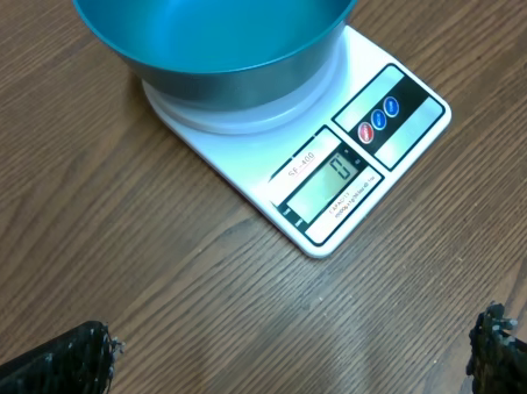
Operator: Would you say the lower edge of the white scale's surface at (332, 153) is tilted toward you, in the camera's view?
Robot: Yes.
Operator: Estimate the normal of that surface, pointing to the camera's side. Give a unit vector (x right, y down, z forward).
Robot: x=-0.02, y=-0.28, z=-0.96
